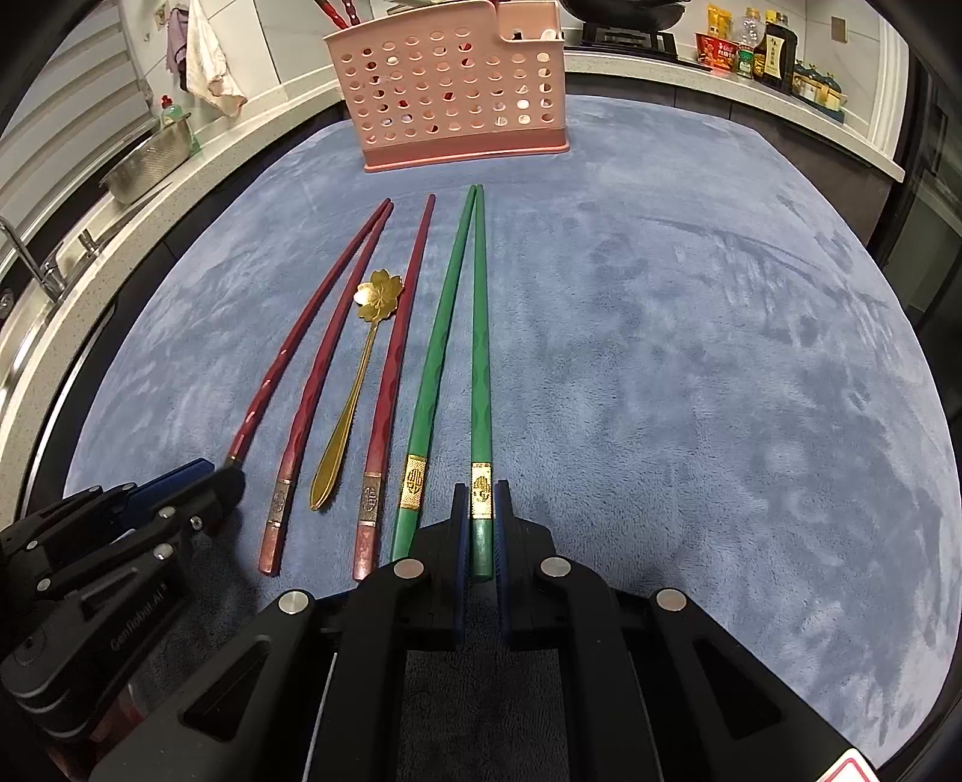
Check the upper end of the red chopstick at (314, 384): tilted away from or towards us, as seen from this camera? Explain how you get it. Ends: upper (392, 202); lower (267, 575)
Axis, lower to upper (right, down, forward): x=0.07, y=-0.84, z=0.53
Result: Away from us.
